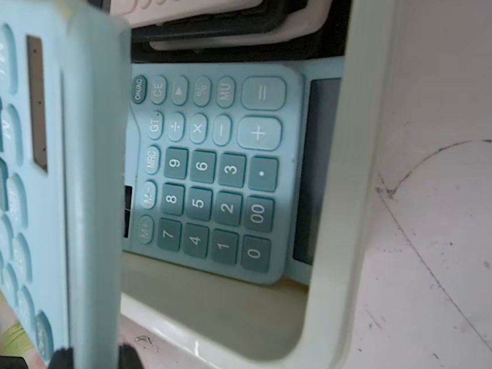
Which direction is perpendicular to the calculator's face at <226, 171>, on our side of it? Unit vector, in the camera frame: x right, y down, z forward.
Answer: [-0.13, 0.05, -0.99]
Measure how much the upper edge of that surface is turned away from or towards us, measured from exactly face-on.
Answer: 1 degree towards us
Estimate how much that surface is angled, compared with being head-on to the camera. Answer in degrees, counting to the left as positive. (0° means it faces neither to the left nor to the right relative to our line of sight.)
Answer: 10
